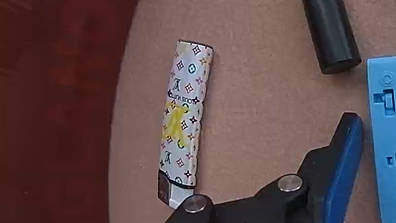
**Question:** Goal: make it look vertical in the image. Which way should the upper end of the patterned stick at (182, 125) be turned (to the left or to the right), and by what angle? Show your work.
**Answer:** Ends: upper (197, 42); lower (177, 208)
Result: turn it 7° to the left

